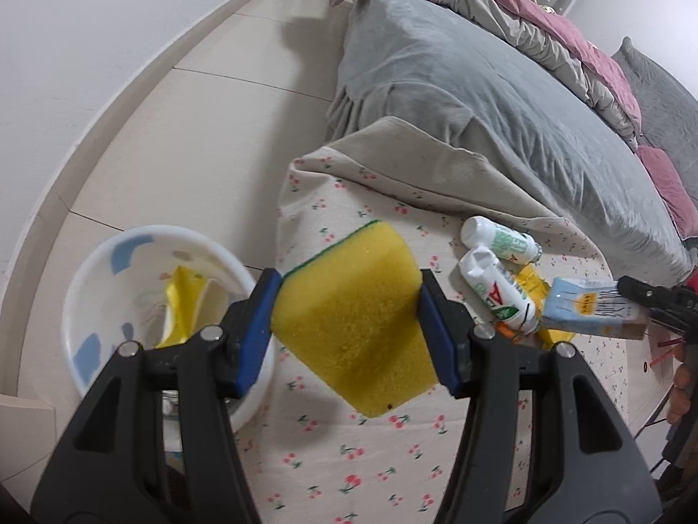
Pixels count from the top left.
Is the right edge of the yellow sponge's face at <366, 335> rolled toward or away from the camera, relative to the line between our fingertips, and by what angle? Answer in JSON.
{"direction": "away", "degrees": 7}
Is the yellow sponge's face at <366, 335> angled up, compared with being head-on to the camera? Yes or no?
No.
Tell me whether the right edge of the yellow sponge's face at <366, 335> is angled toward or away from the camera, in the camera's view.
Away.
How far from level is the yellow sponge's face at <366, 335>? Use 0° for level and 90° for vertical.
42 deg.
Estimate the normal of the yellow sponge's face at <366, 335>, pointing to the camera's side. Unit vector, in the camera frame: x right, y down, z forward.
x=0.14, y=0.30, z=-0.95
